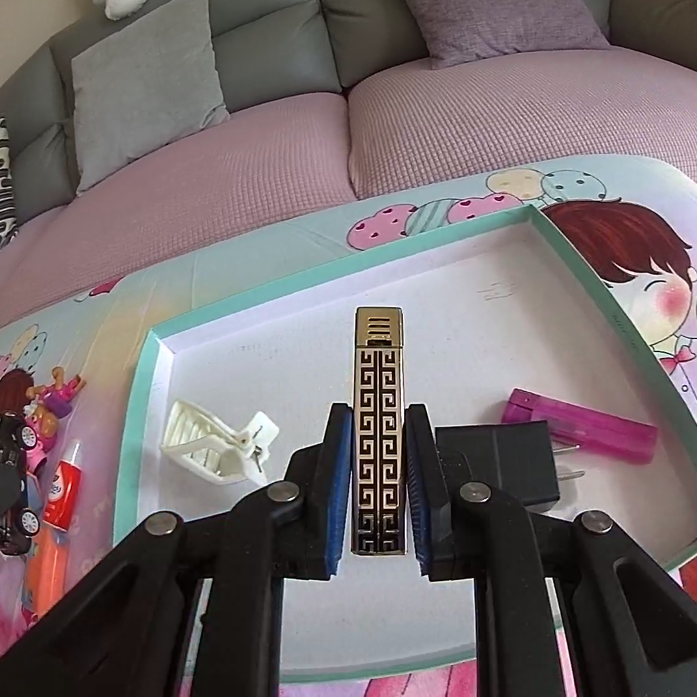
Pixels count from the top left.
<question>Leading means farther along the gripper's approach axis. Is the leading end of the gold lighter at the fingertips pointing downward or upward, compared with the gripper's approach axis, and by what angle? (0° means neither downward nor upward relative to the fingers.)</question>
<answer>Upward by 42 degrees</answer>
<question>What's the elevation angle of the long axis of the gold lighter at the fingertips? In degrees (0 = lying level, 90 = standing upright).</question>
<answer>7 degrees</answer>
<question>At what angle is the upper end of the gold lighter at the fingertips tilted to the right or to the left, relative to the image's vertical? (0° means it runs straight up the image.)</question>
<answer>0 degrees</answer>
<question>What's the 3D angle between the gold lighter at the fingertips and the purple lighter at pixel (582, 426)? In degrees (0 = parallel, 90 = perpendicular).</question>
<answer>59 degrees</answer>
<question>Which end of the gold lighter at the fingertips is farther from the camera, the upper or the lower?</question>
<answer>The upper end</answer>
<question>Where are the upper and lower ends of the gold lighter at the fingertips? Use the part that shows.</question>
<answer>(378, 307) and (377, 554)</answer>
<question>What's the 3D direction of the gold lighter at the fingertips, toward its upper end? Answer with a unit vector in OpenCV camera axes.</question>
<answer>(0.04, -0.88, 0.47)</answer>
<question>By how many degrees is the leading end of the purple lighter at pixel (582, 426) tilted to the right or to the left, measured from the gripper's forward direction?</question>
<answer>To the left by 57 degrees</answer>
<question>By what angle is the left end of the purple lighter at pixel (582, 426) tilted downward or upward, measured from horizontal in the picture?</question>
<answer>Upward by 21 degrees</answer>
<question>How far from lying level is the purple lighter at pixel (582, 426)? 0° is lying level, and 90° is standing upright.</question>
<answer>3 degrees</answer>
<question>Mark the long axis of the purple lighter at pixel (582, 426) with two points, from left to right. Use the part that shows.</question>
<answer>(509, 397) and (654, 453)</answer>
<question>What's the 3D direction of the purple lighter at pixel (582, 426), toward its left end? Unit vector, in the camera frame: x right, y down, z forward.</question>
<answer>(-0.80, -0.35, 0.49)</answer>
